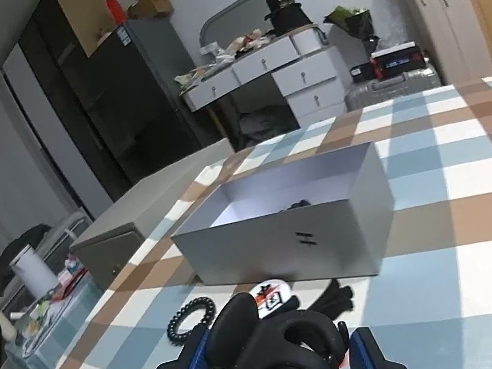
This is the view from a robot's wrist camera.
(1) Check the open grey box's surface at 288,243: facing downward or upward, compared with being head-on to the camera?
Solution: down
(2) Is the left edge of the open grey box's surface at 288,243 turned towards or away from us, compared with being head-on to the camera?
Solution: away
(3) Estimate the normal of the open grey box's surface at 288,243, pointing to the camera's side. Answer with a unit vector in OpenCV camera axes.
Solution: x=-0.47, y=0.49, z=-0.73
